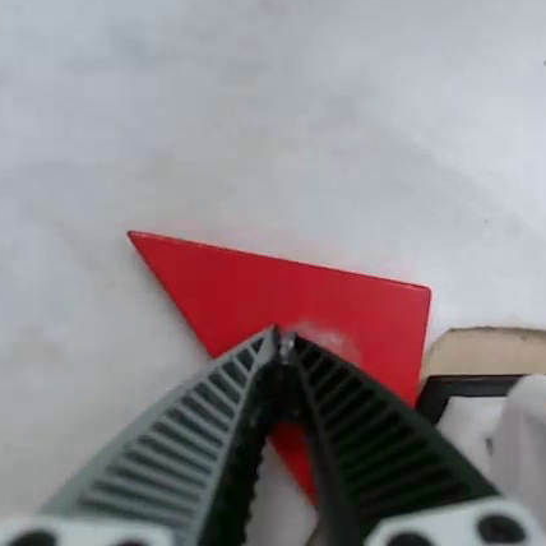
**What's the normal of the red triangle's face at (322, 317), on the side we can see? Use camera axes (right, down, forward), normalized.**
x=0.09, y=0.00, z=-1.00

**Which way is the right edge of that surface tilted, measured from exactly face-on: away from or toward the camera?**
Away from the camera

